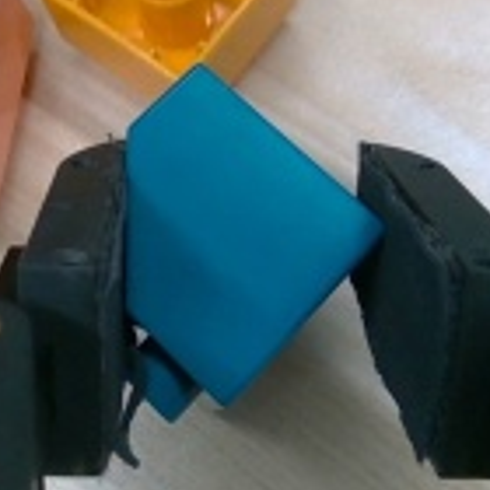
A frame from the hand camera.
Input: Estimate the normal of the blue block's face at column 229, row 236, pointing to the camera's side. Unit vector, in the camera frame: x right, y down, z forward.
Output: x=-0.11, y=-0.13, z=-0.99
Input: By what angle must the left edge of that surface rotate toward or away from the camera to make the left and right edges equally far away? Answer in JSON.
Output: {"turn": "toward", "degrees": 8}
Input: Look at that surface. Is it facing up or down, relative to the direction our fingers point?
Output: up
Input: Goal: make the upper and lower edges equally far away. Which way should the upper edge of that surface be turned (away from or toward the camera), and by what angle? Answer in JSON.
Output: {"turn": "toward", "degrees": 8}
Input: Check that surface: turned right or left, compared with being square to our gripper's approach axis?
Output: left
